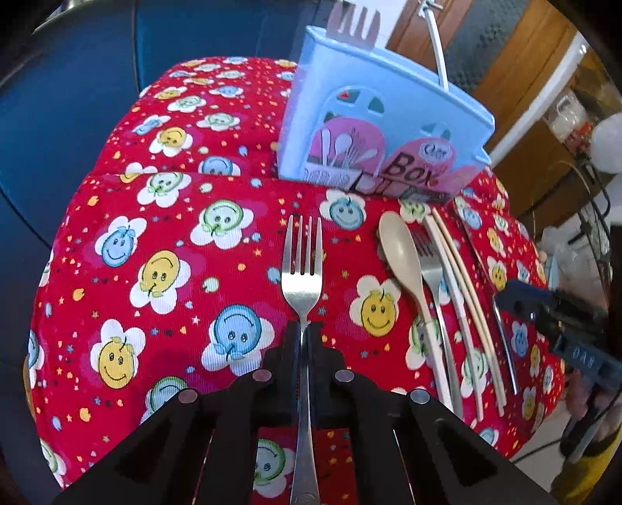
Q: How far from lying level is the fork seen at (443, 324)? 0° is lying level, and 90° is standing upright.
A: 2 deg
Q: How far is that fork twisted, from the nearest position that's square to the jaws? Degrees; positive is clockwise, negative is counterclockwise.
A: -9
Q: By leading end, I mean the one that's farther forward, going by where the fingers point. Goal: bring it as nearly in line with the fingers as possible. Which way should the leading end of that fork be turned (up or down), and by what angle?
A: turn it 52 deg down
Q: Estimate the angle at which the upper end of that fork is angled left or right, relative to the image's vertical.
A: 11 deg left
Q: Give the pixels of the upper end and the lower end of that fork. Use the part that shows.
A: (417, 229) and (456, 420)
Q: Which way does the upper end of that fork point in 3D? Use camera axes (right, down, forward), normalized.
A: (-0.13, -0.90, 0.42)
